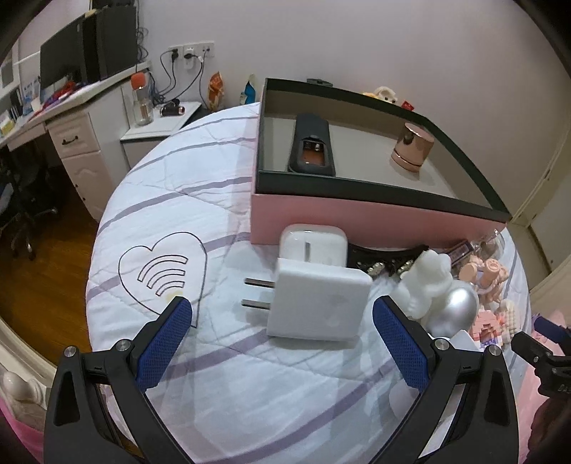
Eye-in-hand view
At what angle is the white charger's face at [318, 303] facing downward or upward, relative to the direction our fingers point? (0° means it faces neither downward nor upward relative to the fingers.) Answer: 4° up
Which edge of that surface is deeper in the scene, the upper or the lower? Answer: Lower
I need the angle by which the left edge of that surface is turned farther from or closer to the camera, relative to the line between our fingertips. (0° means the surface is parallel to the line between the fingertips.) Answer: 0°
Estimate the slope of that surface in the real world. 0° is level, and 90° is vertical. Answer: 49°
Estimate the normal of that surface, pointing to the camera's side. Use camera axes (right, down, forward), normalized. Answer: [0.04, 0.19, -0.98]
